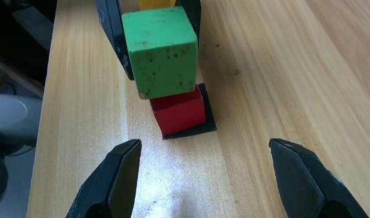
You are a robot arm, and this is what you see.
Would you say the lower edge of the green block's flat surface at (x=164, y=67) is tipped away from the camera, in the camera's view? yes
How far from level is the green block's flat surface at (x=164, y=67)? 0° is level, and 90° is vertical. 86 degrees
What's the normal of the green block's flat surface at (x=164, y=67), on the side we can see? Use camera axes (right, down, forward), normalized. (0.19, 0.75, -0.64)
